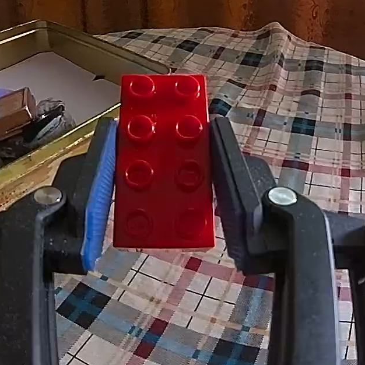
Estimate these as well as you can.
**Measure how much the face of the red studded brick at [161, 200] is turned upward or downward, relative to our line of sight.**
0°

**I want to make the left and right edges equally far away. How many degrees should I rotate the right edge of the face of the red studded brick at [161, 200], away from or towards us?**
Turn it 4° away from us

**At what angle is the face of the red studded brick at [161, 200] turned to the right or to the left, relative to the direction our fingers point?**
5° to the left

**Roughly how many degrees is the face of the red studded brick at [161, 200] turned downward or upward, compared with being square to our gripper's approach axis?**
41° upward

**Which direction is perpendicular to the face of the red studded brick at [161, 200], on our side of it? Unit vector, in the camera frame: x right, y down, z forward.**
[-0.01, -0.05, -1.00]

